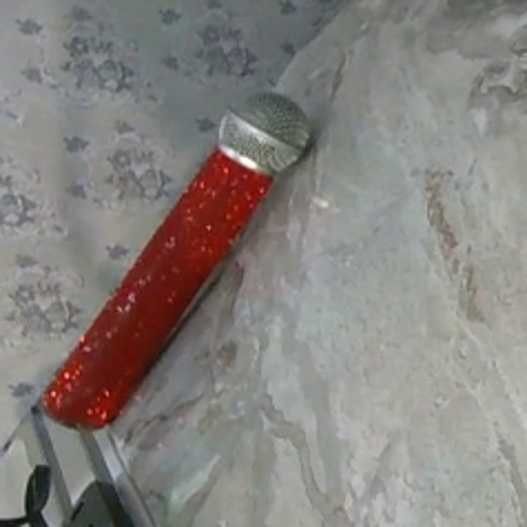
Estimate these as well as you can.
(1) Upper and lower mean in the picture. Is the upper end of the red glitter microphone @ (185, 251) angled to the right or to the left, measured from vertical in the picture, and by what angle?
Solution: 34 degrees right
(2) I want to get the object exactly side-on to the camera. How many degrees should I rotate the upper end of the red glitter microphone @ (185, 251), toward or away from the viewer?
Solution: Turn it 14 degrees away from the viewer
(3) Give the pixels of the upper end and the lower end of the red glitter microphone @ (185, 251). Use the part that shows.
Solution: (288, 99) and (67, 424)
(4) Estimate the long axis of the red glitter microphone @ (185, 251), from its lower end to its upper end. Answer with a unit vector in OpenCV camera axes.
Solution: x=0.50, y=-0.84, z=-0.22
